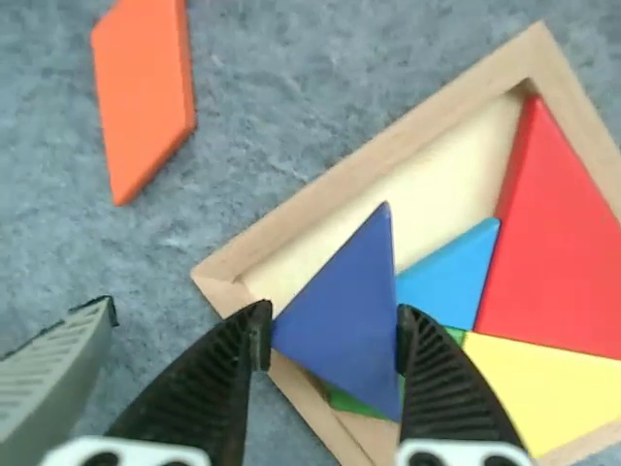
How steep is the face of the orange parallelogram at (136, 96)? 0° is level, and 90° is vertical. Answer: 2 degrees
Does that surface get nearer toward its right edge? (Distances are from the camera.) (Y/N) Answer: Y
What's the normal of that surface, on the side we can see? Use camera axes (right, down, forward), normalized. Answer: x=-0.09, y=0.24, z=-0.97
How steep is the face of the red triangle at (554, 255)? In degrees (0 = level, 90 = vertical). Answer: 1 degree
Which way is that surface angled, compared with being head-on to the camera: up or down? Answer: down
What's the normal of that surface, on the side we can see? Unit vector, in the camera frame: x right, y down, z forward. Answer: x=-0.11, y=0.23, z=-0.97
